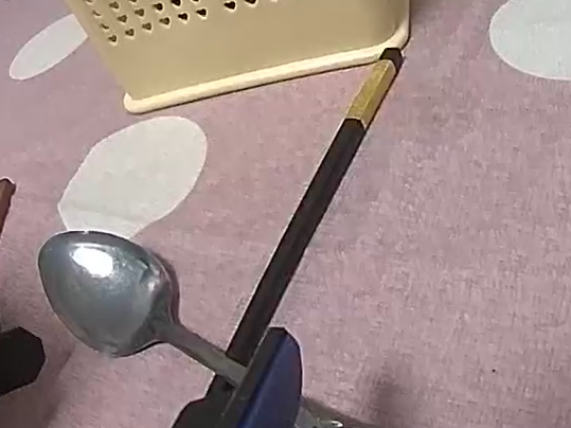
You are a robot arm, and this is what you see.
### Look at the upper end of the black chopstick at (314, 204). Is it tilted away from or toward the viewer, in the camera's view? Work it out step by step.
Ends: upper (397, 48); lower (236, 361)
Axis, lower to upper (right, down, forward): [0.42, -0.78, 0.46]
Result: Away.

